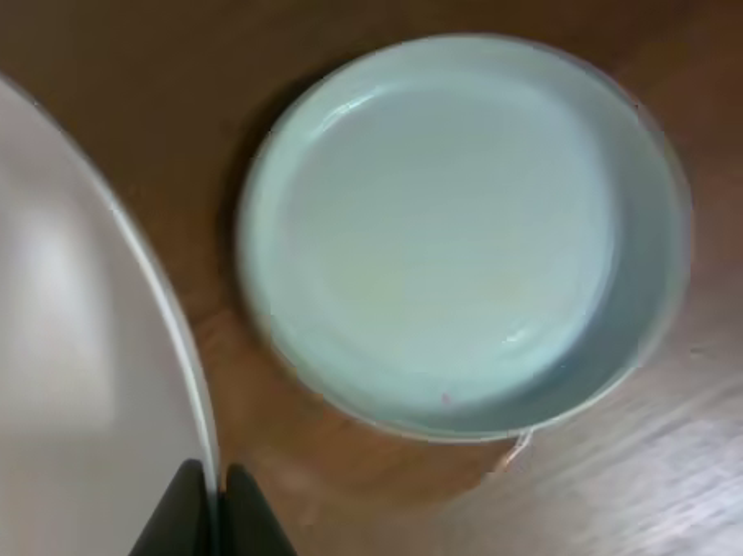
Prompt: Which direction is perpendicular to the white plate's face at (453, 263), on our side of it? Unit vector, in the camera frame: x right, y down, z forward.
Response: [0.13, -0.12, -0.98]

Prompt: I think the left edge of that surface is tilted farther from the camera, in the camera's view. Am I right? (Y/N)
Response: N

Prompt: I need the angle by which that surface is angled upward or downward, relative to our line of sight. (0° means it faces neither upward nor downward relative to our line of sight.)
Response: Upward by 9 degrees

